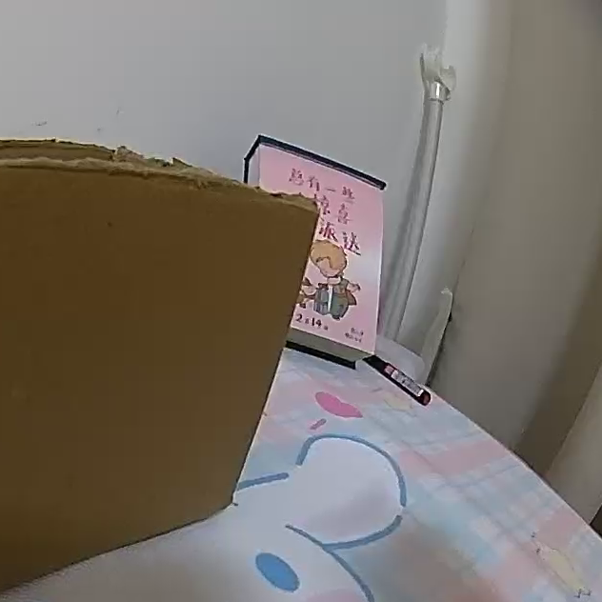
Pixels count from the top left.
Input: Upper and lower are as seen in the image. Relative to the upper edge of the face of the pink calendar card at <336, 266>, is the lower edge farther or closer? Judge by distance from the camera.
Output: closer
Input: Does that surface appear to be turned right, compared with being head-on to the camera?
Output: yes
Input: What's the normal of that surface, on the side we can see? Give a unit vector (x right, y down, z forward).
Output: x=0.38, y=-0.20, z=-0.90
